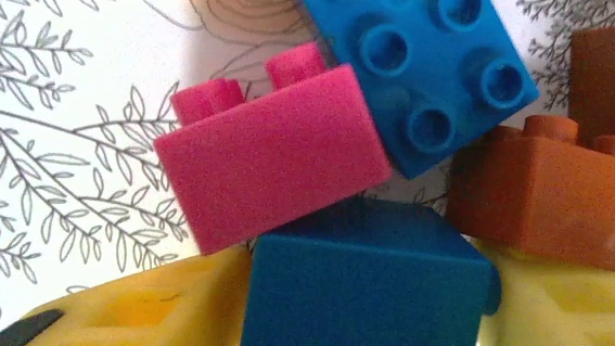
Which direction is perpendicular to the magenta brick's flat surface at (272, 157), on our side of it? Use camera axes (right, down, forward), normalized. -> [0.03, 0.21, -0.98]
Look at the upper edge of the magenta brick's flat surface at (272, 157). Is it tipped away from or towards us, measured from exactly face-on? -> towards
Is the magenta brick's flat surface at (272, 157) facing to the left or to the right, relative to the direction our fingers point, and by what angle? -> 9 degrees right
